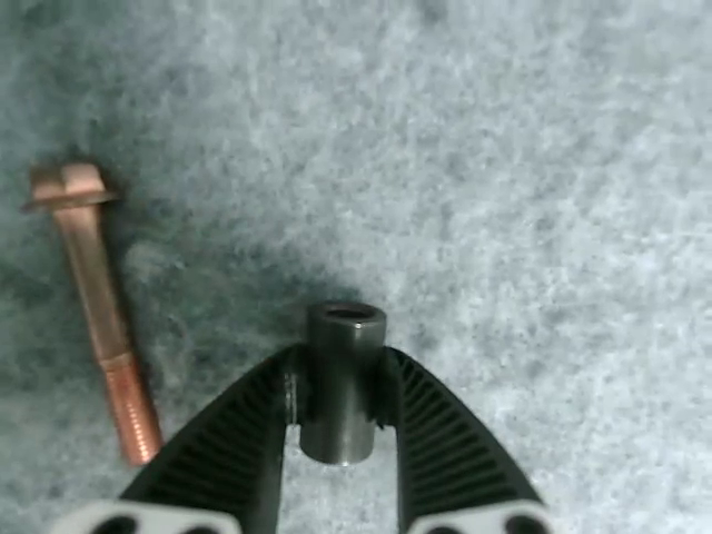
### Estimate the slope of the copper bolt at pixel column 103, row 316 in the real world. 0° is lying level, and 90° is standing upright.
3°

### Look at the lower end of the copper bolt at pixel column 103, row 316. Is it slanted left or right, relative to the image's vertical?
Right

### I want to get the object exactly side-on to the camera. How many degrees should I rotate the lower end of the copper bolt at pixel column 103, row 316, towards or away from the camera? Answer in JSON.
{"turn": "towards", "degrees": 10}

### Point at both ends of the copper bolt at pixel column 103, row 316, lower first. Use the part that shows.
column 145, row 462 and column 60, row 165

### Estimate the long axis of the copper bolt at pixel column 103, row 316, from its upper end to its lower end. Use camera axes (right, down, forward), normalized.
(0.18, 0.97, 0.17)

